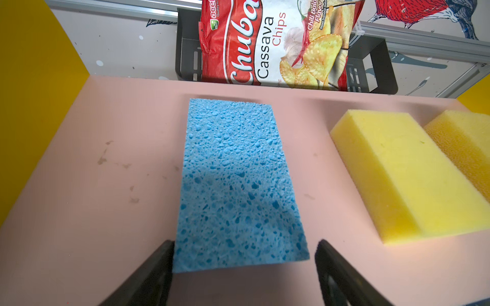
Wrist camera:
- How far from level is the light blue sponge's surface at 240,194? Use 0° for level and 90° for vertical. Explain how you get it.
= Normal (right, down, forward): x=0.16, y=-0.57, z=-0.80
Up: x=0.17, y=-0.55, z=-0.82
Result: 1 degree
